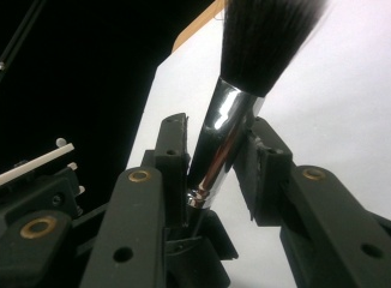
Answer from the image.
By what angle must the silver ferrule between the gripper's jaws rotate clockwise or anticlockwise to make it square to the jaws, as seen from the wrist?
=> Turn it 19 deg anticlockwise
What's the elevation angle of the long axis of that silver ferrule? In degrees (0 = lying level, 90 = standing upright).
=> 14 deg
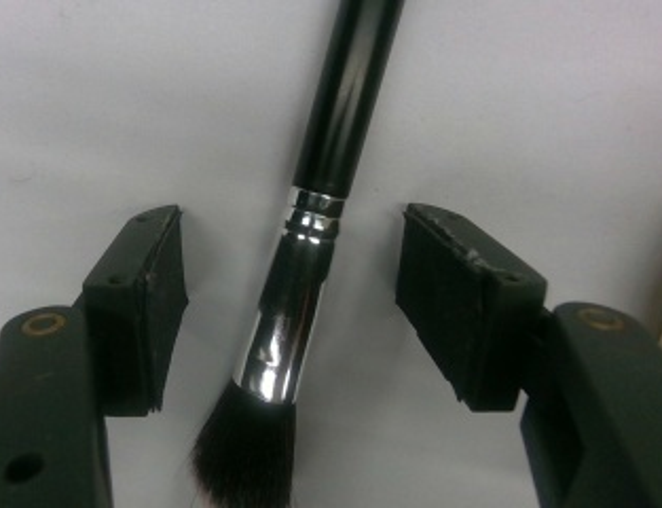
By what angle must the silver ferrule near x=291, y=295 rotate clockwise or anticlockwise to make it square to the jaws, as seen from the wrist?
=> Turn it 14 deg anticlockwise
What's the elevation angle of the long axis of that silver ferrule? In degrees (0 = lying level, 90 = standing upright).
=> 4 deg
